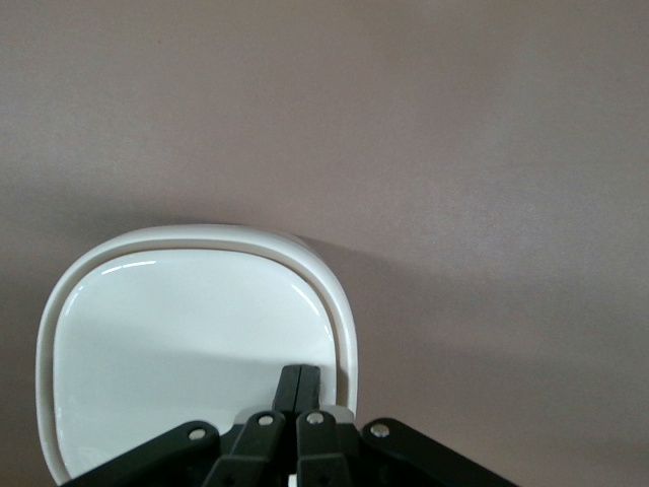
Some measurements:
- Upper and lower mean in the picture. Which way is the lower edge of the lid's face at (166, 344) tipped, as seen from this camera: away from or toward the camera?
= Away
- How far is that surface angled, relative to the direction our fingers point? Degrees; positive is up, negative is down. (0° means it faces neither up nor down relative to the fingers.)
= 0
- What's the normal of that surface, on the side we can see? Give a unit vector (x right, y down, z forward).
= (0.00, 0.13, -0.99)
